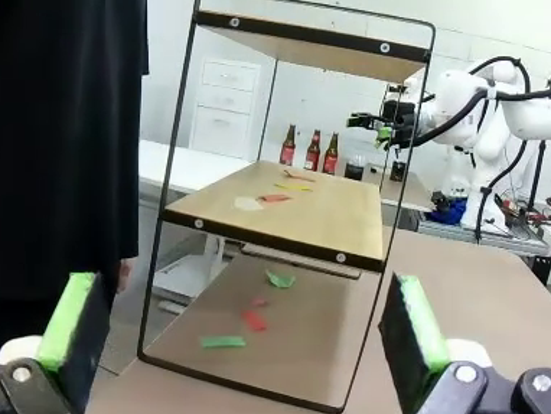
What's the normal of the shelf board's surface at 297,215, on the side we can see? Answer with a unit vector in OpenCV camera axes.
[0.20, -0.95, -0.24]

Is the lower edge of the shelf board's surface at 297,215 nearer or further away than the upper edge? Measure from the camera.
Nearer.

